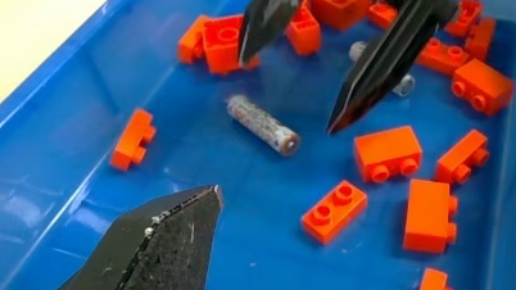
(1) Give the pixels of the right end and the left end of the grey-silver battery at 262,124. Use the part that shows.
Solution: 296,150 and 228,98
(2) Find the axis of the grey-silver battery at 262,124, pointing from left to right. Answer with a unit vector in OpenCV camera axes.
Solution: (0.62, 0.51, -0.59)
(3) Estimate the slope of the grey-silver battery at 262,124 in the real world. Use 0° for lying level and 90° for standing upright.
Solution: 1 degree
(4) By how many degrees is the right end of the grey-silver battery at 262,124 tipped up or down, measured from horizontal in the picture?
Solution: 38 degrees down
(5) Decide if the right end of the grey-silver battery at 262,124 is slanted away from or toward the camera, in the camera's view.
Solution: toward
